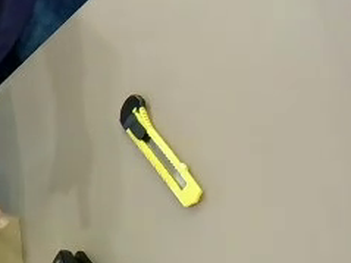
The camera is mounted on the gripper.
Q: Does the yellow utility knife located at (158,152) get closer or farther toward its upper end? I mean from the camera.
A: Farther
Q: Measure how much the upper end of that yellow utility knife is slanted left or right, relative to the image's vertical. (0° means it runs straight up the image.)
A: Left by 36°
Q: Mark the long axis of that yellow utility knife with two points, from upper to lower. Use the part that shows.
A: (121,102) and (194,204)
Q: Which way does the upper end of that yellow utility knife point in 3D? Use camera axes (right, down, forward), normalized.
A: (-0.50, -0.61, 0.61)
